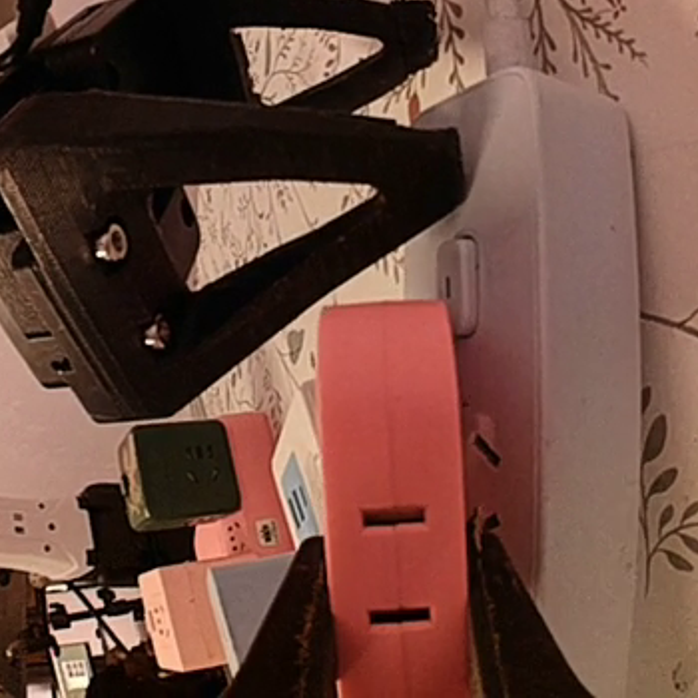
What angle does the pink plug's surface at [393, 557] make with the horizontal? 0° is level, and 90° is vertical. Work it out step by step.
Normal (right, down, forward): x=-0.07, y=0.04, z=-1.00
Up: x=-0.93, y=0.13, z=-0.35
Result: 65 deg
